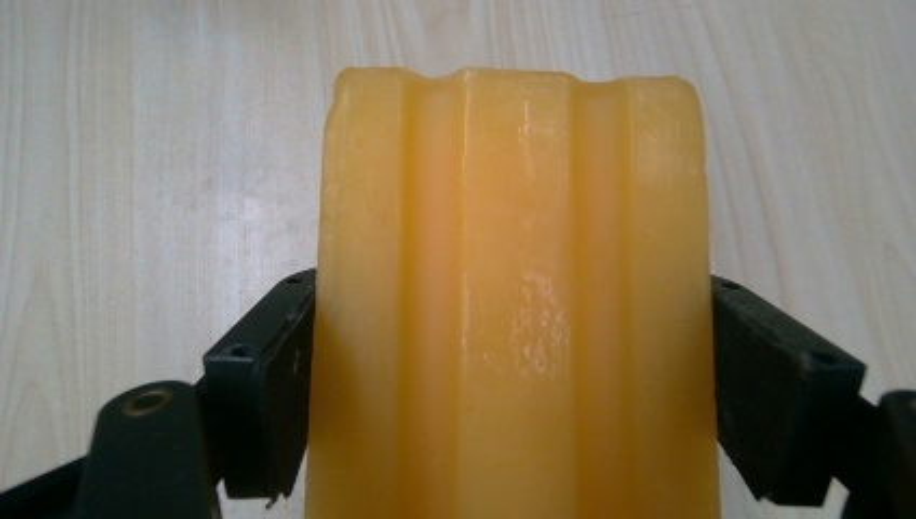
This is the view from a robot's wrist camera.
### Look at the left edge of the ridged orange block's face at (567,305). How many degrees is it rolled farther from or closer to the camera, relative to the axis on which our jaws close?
Closer by 3°.

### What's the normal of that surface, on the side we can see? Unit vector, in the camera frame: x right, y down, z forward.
(0.06, -0.13, -0.99)

